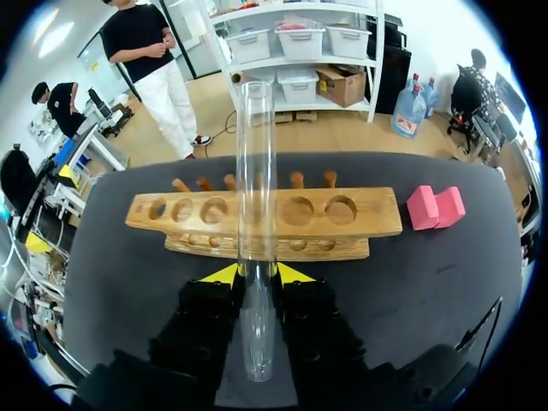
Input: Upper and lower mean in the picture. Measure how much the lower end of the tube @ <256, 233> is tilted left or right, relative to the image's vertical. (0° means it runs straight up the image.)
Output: 1 degree right
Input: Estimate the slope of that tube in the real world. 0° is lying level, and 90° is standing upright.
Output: 20 degrees
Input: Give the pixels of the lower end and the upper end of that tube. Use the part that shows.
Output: <261, 381> and <254, 81>
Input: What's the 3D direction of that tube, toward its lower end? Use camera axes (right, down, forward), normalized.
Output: [0.03, 0.99, -0.13]
